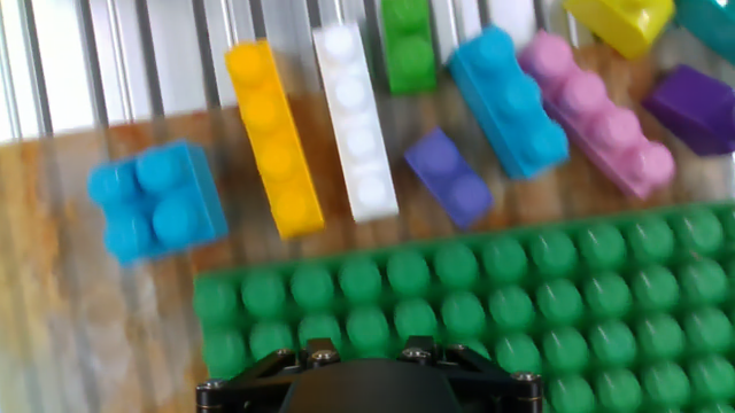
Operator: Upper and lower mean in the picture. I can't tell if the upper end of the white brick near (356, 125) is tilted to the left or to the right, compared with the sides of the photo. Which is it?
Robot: Left.
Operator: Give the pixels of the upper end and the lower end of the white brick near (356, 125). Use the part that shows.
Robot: (333, 25) and (377, 218)
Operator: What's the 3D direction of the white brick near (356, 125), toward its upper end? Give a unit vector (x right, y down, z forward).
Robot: x=-0.22, y=-0.97, z=-0.01
